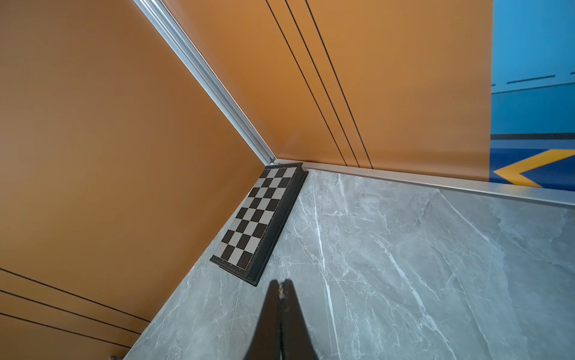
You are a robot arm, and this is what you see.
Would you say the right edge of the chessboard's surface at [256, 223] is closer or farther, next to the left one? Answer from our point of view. Closer
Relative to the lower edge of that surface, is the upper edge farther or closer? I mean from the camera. Farther
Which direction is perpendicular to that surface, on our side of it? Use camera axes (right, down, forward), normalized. x=-0.51, y=-0.64, z=-0.57
